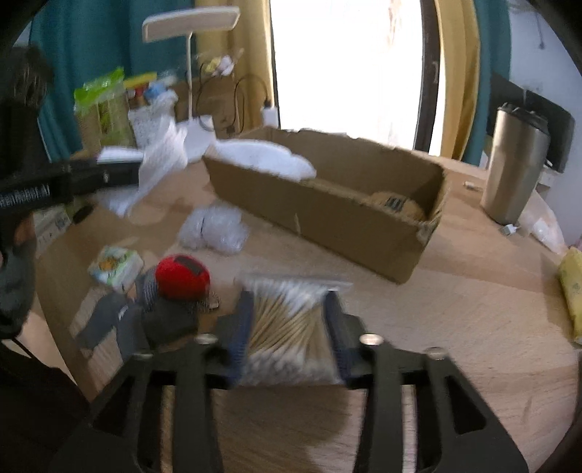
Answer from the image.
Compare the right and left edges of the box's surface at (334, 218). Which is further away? Left
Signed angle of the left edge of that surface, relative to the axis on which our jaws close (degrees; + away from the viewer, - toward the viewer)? 38
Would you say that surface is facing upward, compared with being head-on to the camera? No
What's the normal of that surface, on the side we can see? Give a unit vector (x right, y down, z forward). [-0.61, 0.65, -0.46]
